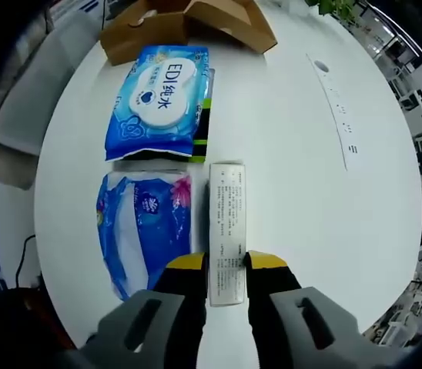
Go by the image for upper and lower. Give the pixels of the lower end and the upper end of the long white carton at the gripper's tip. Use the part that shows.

(x=226, y=305) and (x=227, y=164)

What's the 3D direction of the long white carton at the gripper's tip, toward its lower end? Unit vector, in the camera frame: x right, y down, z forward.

(-0.04, 0.94, -0.35)

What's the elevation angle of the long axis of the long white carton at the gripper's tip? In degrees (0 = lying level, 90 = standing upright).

11 degrees

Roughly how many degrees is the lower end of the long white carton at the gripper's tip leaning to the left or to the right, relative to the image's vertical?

0 degrees

